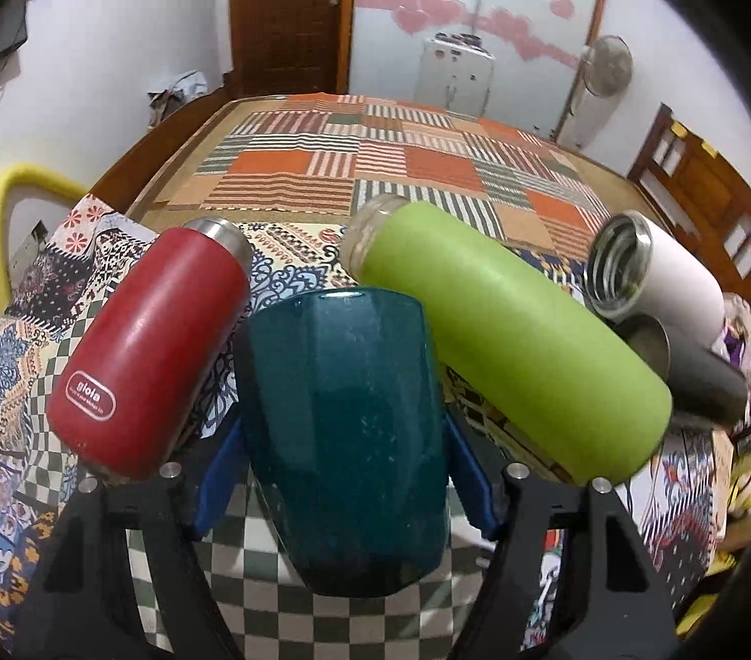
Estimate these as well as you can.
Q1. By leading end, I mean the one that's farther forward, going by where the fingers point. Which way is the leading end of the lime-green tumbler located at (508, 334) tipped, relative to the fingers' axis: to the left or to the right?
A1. left

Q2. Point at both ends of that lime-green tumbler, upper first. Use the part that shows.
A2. (362, 206) and (628, 479)

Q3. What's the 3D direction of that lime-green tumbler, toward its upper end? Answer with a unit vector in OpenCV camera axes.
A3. [-0.67, -0.69, 0.28]

